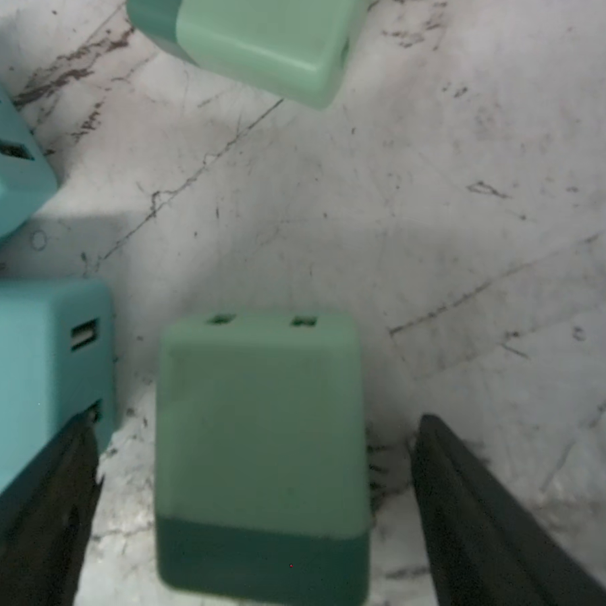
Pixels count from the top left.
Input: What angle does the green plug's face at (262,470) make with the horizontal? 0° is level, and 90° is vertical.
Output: 4°
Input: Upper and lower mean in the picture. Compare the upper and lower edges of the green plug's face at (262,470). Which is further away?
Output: lower
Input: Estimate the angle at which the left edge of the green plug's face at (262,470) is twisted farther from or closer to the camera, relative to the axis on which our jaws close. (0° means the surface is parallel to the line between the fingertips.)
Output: farther by 9°
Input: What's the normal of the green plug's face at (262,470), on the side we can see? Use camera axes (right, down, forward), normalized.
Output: x=-0.05, y=0.16, z=-0.99
